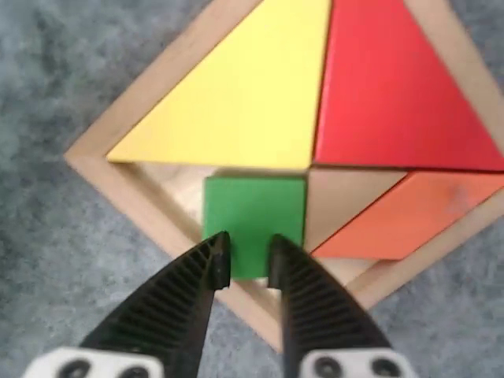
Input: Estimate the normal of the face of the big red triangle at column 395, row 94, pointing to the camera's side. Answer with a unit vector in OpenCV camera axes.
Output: (0.04, 0.32, -0.95)
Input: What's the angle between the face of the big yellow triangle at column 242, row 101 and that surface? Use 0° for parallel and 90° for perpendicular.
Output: 2 degrees
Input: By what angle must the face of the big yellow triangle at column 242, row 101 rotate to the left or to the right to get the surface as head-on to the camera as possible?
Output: Turn it 1 degree right
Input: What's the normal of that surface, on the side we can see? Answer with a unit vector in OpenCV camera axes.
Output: (0.00, 0.32, -0.95)
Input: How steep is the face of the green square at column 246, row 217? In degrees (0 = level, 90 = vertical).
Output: 12 degrees
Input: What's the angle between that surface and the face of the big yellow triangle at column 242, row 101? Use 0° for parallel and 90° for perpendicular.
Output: 11 degrees
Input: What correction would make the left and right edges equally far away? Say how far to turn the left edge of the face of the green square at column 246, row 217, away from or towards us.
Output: Turn it 2 degrees towards us
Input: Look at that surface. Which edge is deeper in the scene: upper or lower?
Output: Lower
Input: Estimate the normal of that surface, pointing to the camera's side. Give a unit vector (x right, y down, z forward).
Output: (-0.02, 0.14, -0.99)
